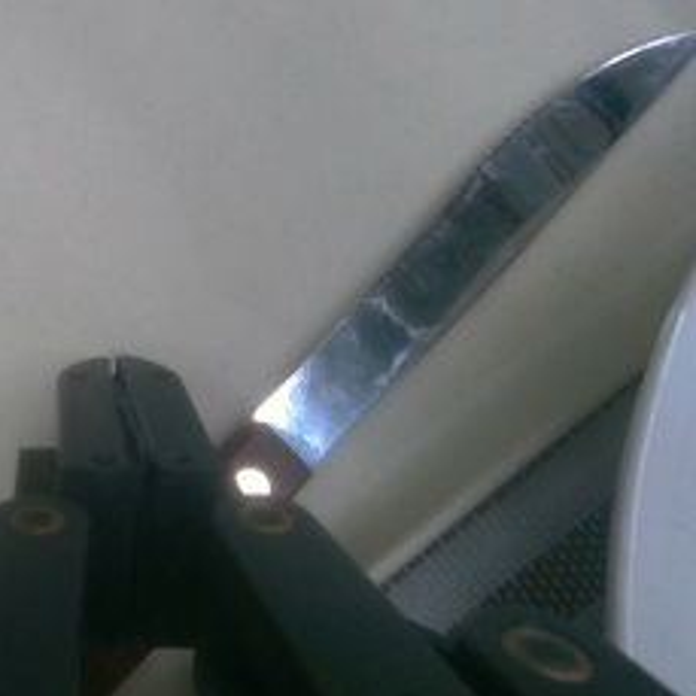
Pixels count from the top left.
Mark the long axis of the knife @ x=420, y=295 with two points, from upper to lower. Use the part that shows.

x=672, y=23 and x=241, y=490

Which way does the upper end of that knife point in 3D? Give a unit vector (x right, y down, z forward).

(0.60, -0.72, 0.35)

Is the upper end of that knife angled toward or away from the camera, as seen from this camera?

away from the camera

